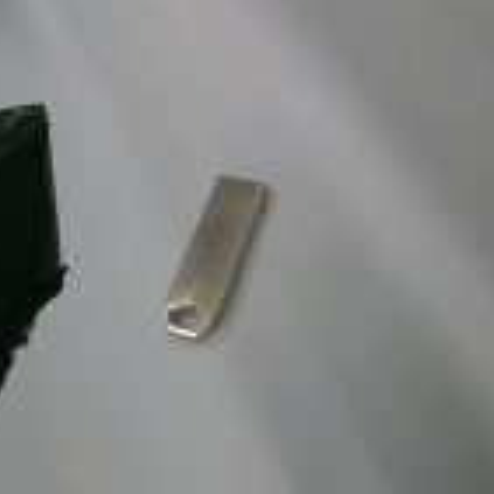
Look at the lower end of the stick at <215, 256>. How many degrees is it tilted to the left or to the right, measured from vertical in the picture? 22 degrees to the left
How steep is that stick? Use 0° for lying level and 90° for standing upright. 1 degree
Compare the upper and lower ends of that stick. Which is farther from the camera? the upper end
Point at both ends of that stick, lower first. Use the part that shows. <182, 338> and <247, 179>
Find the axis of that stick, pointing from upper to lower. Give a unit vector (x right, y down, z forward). [-0.34, 0.89, -0.31]
